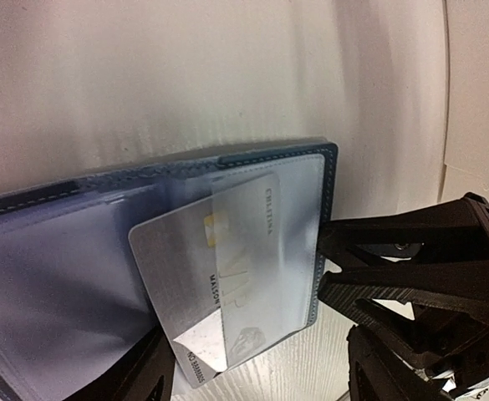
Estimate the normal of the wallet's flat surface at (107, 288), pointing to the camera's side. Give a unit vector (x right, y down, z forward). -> (0.45, 0.32, -0.83)
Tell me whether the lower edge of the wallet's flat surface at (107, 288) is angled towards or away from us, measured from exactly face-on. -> away from us
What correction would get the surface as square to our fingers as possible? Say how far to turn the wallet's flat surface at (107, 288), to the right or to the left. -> turn it to the left by 30°
